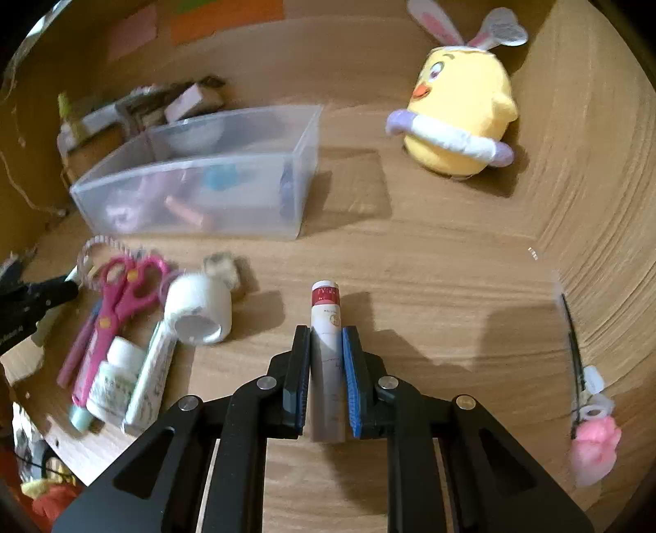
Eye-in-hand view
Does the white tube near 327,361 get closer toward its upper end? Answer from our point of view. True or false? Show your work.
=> Ends: upper 326,280; lower 328,442
Axis, lower to upper (right, down, forward): [-0.02, -0.81, 0.58]
Result: False.
